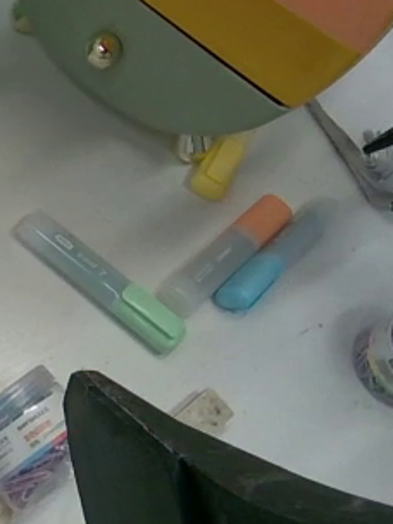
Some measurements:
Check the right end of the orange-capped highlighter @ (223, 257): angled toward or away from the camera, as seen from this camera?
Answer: away
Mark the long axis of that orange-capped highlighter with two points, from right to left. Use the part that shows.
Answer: (282, 202) and (167, 308)
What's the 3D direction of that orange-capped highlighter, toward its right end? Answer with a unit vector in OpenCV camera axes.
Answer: [0.62, -0.61, 0.49]
